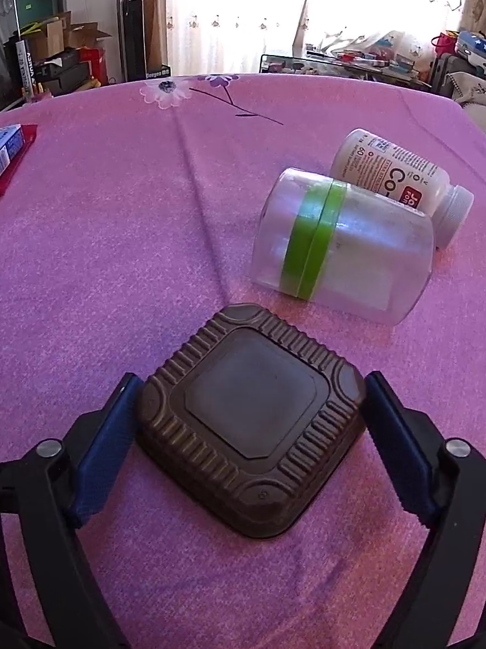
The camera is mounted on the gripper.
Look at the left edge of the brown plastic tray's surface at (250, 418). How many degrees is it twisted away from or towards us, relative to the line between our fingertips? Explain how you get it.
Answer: Normal (right, down, forward): x=0.05, y=-0.56, z=-0.83
Line between the fingertips: x=1.00, y=0.01, z=0.00
Result: Towards by 2 degrees
